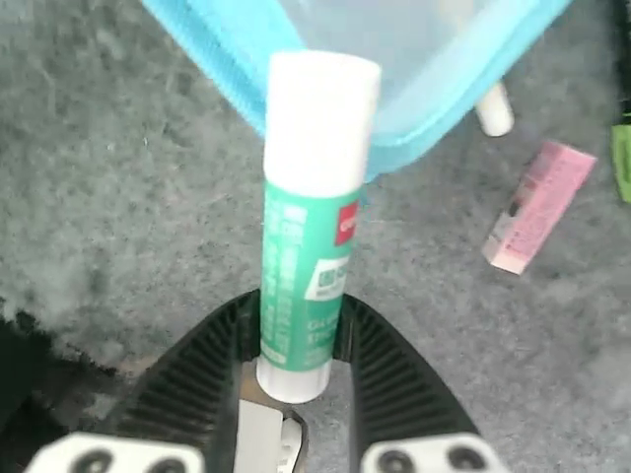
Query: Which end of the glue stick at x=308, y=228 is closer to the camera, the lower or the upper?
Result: The upper end.
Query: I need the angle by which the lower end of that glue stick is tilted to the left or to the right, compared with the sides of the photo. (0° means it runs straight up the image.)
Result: To the left by 5 degrees.
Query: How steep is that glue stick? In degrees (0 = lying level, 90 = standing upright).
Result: 8 degrees.
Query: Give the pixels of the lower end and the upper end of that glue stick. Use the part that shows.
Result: x=292, y=403 and x=325, y=51
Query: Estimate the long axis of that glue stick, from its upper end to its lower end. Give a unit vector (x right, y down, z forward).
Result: (-0.09, 0.86, 0.51)
